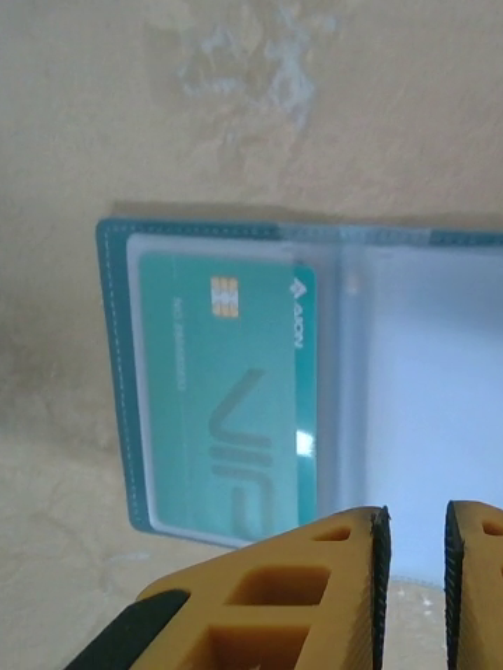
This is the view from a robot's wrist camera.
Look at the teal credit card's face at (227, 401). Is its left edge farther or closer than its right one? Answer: farther
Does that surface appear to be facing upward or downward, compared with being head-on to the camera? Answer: down
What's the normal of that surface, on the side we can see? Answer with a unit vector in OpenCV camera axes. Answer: (-0.45, 0.25, -0.86)
